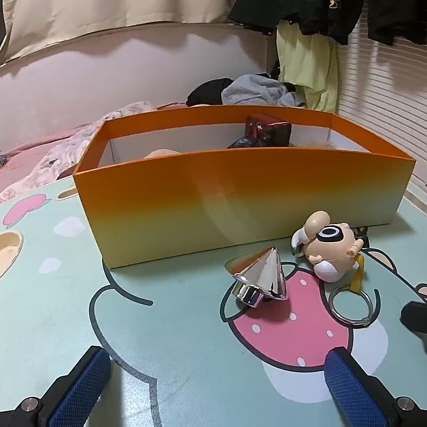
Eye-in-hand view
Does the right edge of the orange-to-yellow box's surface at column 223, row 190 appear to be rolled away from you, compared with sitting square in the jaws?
Yes.
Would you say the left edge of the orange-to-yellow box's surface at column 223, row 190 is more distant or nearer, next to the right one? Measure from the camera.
Nearer.
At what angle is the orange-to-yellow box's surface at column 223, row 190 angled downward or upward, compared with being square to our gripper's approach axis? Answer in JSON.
{"direction": "down", "degrees": 34}
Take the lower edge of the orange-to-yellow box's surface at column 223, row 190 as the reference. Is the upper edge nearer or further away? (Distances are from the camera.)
Nearer.
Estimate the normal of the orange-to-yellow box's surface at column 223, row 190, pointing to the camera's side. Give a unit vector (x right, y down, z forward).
x=0.25, y=0.56, z=-0.79
